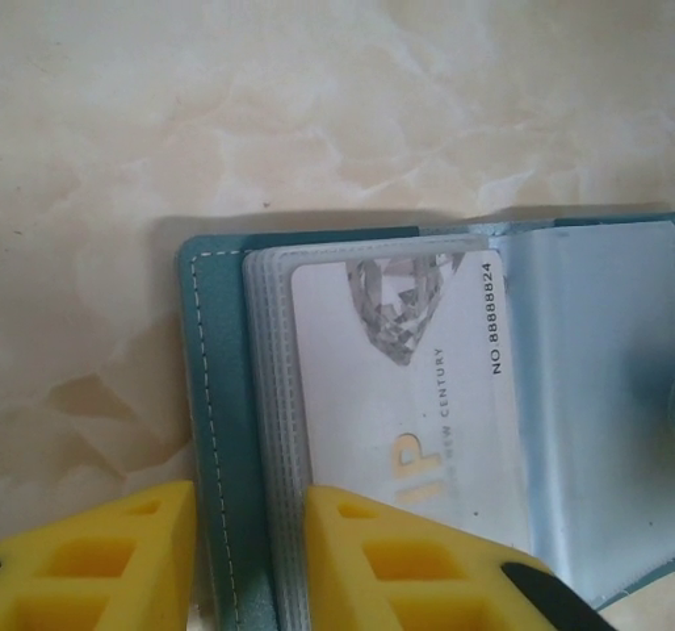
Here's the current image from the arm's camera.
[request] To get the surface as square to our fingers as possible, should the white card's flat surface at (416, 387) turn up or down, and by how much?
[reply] turn it 27° down
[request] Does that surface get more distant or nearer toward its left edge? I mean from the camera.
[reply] nearer
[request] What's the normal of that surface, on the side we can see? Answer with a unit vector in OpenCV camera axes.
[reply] (0.51, -0.03, -0.86)
